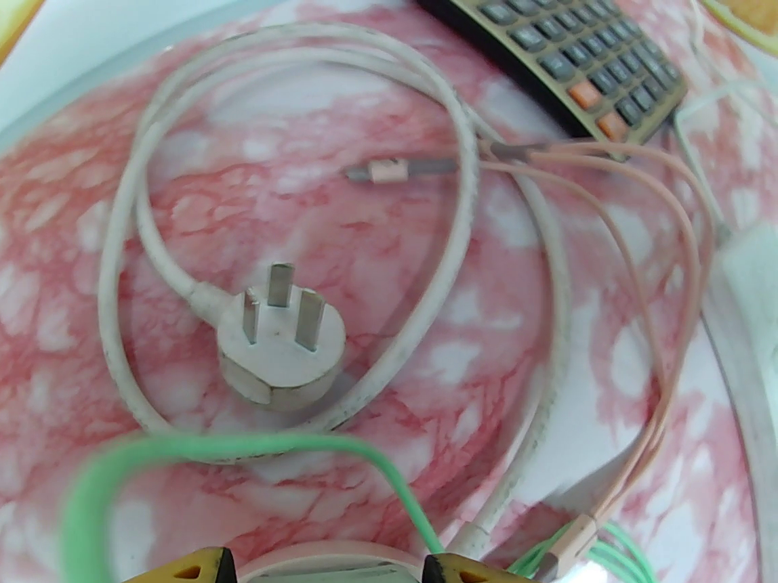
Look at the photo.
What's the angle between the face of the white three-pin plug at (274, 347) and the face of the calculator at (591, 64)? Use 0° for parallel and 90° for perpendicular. 25°
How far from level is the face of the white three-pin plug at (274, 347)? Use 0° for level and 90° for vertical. 20°
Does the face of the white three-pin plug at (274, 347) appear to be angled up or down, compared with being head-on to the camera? Up
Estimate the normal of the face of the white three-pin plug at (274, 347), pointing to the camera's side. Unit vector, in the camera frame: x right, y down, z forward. [0.26, -0.59, -0.77]
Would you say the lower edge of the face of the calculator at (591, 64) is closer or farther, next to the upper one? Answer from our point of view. Closer
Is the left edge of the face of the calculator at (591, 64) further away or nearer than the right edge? Nearer
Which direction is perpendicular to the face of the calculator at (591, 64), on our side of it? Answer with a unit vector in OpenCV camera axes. [0.22, -0.21, -0.95]
